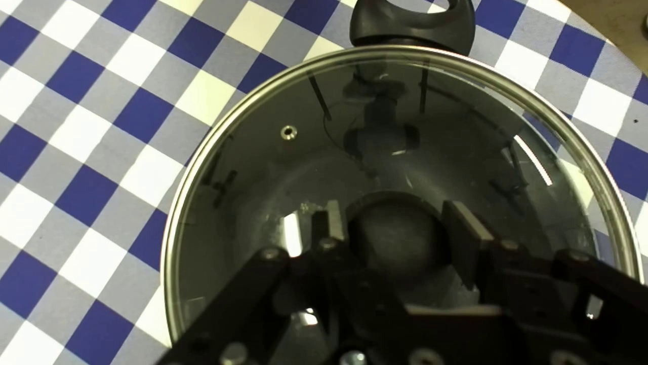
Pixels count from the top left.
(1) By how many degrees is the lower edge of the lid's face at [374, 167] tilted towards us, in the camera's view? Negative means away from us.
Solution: 17
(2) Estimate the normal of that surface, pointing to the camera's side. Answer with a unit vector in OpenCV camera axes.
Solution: (-0.11, -0.26, -0.96)
